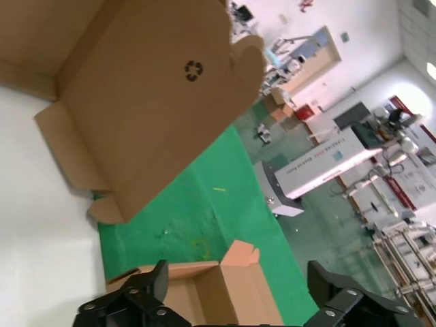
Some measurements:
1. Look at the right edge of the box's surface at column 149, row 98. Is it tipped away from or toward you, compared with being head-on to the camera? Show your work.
Normal (right, down, forward): (-0.54, 0.12, -0.83)
Result: toward
